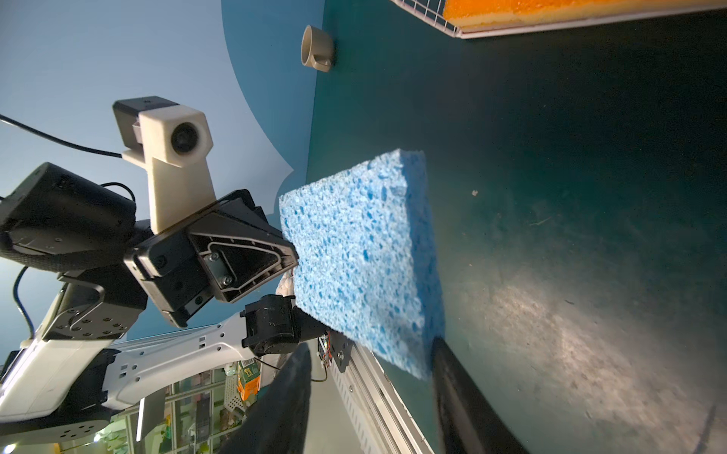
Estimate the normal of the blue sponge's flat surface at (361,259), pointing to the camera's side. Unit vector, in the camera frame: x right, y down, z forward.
(-0.75, 0.20, -0.63)

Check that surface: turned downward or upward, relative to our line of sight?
Downward

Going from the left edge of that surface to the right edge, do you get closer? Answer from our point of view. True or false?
True

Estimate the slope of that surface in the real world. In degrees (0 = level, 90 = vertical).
14°

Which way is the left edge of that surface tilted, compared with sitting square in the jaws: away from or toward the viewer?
Away from the viewer

